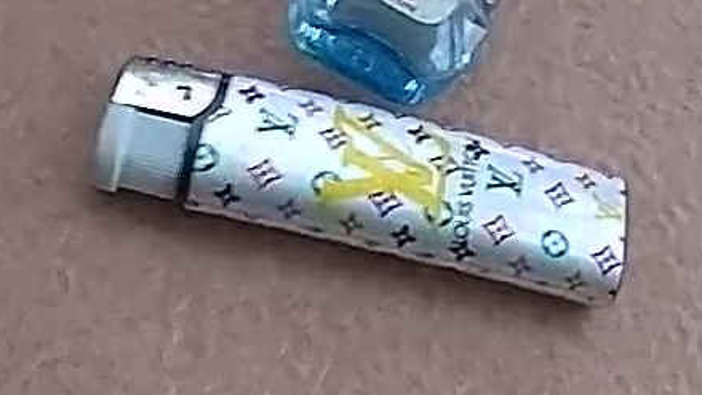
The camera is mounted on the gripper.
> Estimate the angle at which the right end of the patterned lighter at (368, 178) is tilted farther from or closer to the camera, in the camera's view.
Farther from the camera by 7°.
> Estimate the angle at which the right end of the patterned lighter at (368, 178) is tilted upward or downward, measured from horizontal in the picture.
Downward by 14°.
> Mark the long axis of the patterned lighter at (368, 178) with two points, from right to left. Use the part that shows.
(630, 251) and (103, 119)
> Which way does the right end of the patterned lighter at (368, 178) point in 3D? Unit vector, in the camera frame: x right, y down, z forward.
x=0.97, y=0.24, z=0.10
